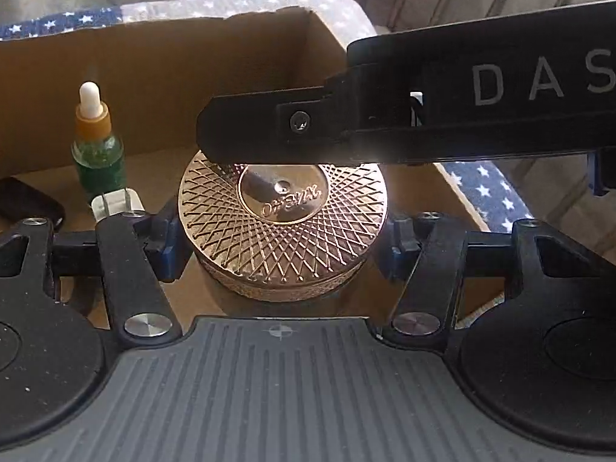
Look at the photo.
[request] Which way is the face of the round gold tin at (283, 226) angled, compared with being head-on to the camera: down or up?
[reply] up
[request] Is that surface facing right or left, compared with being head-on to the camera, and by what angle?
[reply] right by 1°
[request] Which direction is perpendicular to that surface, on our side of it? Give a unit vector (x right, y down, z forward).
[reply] [0.05, -0.48, -0.88]
